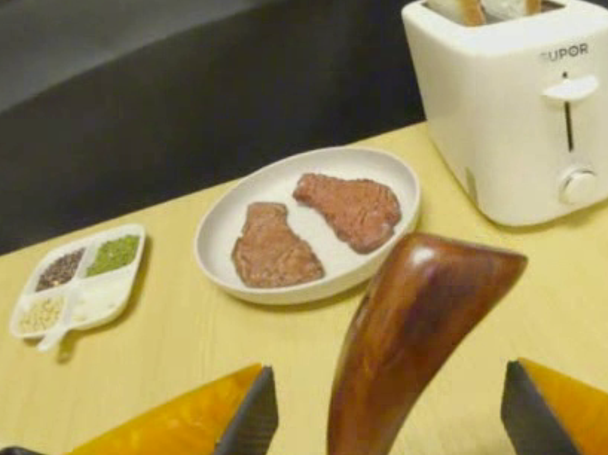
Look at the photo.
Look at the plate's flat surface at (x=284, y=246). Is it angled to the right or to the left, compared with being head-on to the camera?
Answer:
Left
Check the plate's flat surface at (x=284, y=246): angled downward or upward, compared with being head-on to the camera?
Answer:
Up
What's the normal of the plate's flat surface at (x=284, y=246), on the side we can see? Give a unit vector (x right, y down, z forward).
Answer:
x=-0.36, y=-0.72, z=-0.59
